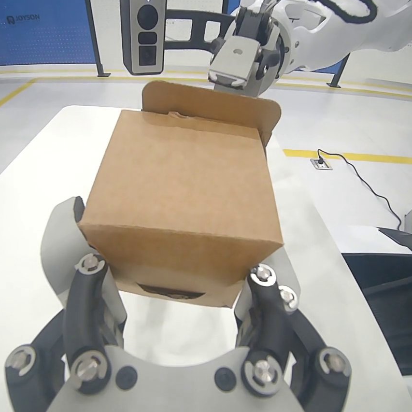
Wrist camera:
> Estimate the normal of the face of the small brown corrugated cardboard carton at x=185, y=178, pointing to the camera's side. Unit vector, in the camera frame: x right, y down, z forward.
[0.15, -0.54, -0.83]
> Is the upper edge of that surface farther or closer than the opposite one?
farther
